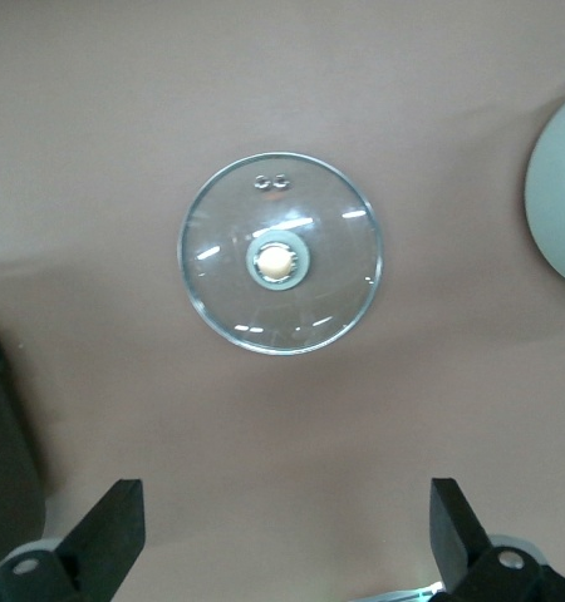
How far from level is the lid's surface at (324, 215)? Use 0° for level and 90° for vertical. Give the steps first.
Normal (right, down, forward): [-0.07, 0.20, -0.98]
Up: [-0.07, 0.20, -0.98]
Result: 0°
